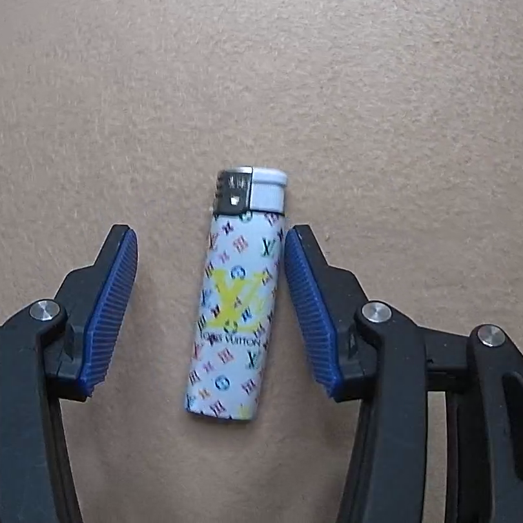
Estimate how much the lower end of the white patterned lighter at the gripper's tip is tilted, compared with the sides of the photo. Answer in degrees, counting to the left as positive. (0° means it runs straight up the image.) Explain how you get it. Ends: lower (219, 419); upper (253, 167)
Result: 8
